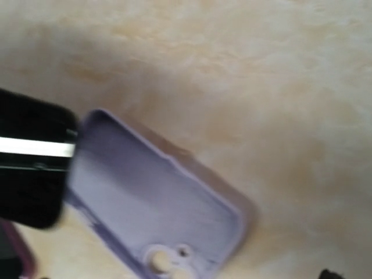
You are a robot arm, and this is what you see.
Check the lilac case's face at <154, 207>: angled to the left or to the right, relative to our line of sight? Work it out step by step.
Normal (right, down, forward): x=-0.33, y=-0.30, z=-0.90
Result: Left
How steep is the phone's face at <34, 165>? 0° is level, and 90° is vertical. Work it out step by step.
Normal (right, down, forward): x=0.06, y=0.14, z=-0.99
Up: x=-0.32, y=-0.31, z=-0.90
Result: 35 deg
